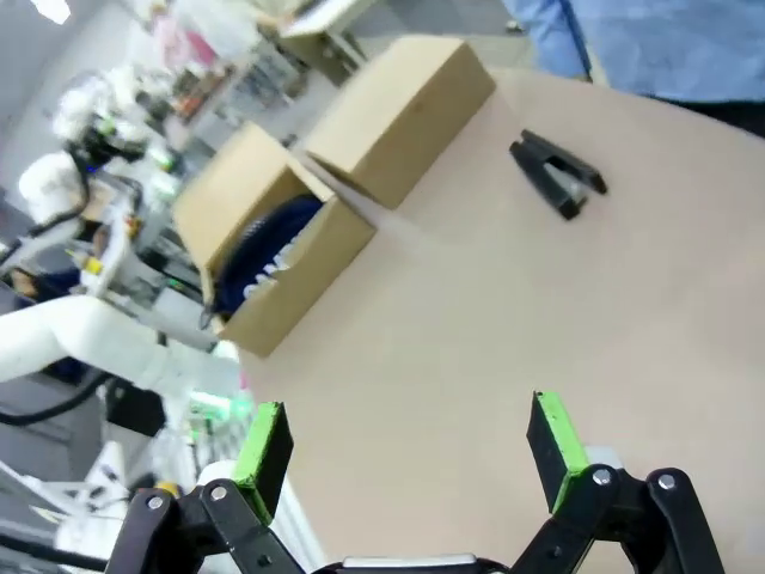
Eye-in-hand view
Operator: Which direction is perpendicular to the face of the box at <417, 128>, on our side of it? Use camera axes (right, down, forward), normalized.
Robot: (0.43, 0.42, -0.80)
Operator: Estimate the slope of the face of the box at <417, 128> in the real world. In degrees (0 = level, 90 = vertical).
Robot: 85°
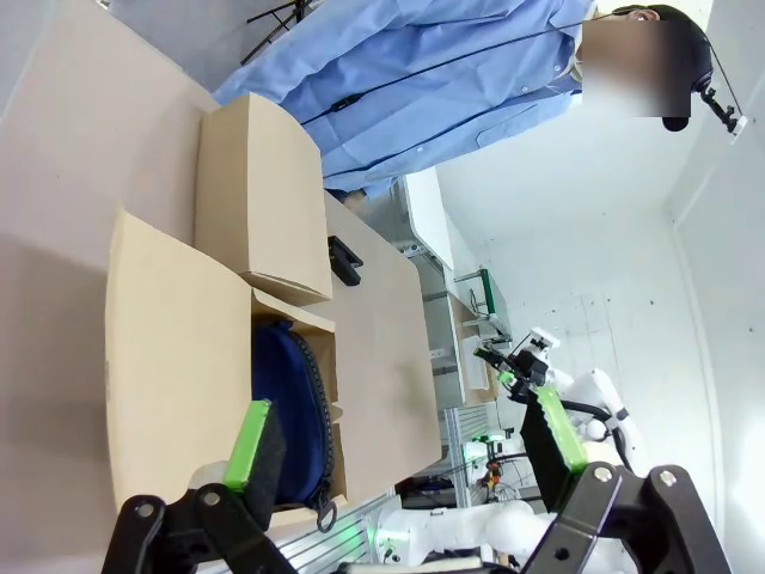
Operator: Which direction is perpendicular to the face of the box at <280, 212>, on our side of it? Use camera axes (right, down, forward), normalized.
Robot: (0.91, -0.19, -0.37)
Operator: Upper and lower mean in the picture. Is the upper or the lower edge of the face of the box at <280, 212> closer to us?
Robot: the lower edge
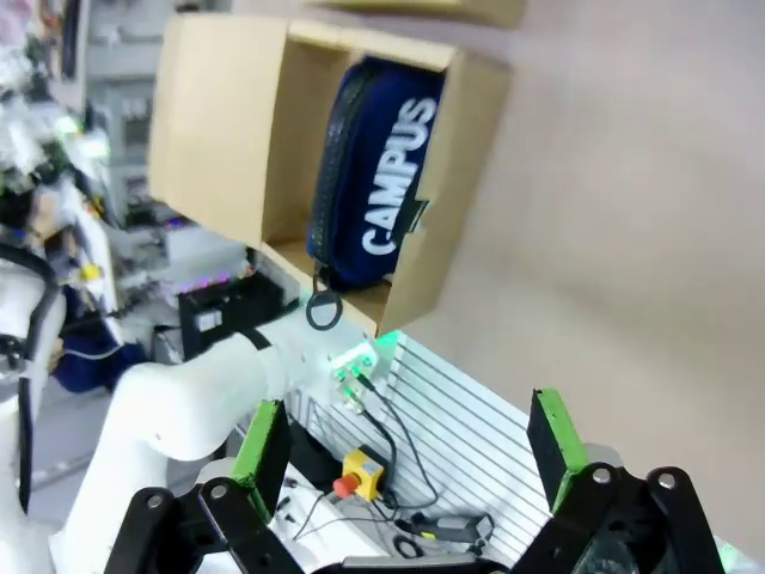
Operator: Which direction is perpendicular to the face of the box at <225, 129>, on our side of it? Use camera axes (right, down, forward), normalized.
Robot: (-0.50, 0.33, -0.80)
